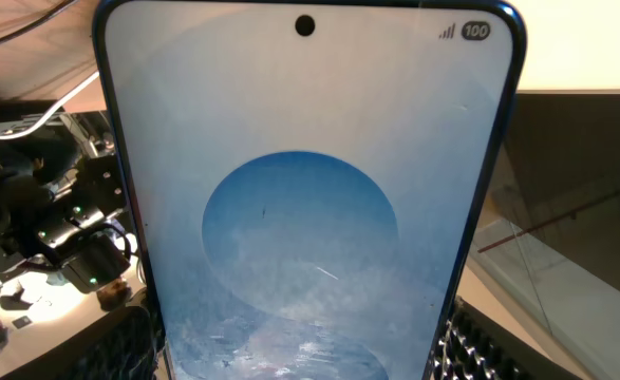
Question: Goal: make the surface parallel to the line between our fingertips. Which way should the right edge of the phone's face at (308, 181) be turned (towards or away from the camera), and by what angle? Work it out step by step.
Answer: Normal (right, down, forward): [-0.03, 0.41, -0.91]
Line between the fingertips: [1.00, 0.01, 0.02]
Result: Turn it 2° away from the camera

